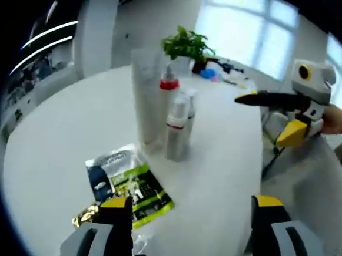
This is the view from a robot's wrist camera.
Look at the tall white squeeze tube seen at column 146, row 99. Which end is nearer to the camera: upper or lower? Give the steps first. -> Ends: upper column 148, row 48; lower column 150, row 150
Axis, lower to upper (right, down, forward): x=0.05, y=-0.81, z=-0.59
Result: upper
